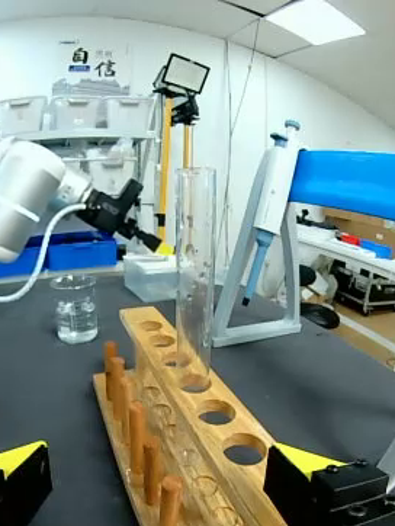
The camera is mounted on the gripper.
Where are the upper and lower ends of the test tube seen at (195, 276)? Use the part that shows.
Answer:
(195, 167) and (192, 385)
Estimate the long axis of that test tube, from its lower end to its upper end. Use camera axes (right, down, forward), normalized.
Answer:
(0.02, -0.97, -0.23)
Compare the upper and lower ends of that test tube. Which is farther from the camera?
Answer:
lower
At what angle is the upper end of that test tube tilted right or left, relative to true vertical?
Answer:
2° left
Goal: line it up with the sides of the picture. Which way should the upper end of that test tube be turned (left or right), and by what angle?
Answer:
turn it 1° left
